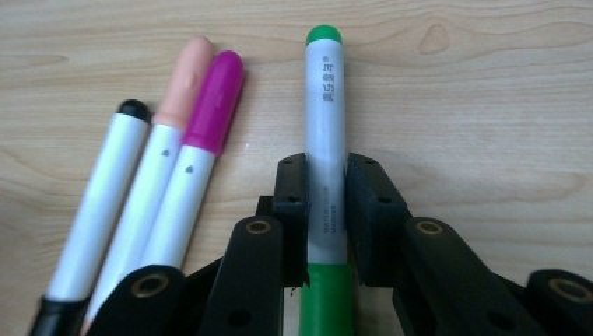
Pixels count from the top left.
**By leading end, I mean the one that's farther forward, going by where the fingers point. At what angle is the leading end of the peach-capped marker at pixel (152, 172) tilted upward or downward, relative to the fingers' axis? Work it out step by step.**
Ends: upper (201, 36); lower (96, 330)
Axis, lower to upper (right, down, forward): [0.26, -0.95, 0.18]
Fingers: [-0.01, -0.31, 0.95]
Result: Upward by 61°.

